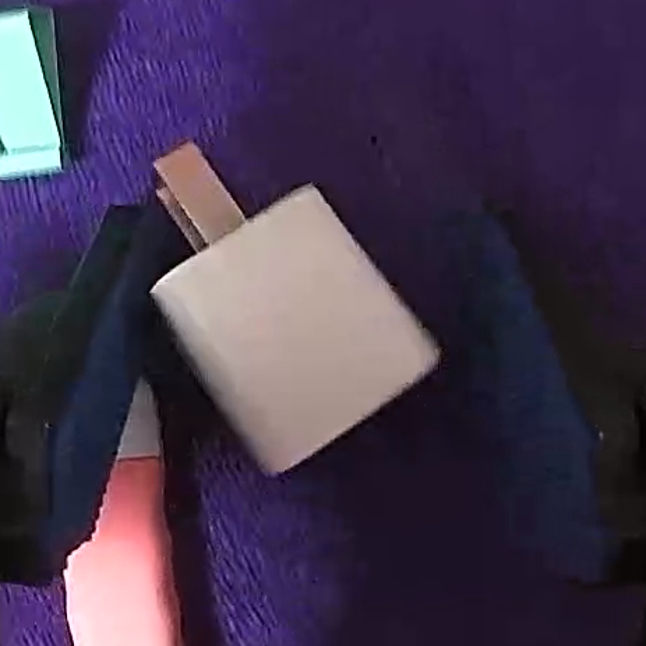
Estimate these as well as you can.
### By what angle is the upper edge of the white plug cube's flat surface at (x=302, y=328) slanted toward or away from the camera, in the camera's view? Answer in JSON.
{"direction": "toward", "degrees": 2}

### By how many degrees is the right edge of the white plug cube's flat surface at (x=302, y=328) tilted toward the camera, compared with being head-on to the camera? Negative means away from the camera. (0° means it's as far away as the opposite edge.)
0

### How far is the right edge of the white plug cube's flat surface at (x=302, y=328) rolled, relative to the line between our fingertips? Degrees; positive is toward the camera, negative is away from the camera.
0

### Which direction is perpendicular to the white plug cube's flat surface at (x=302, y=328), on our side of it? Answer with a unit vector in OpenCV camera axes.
(0.02, 0.03, -1.00)

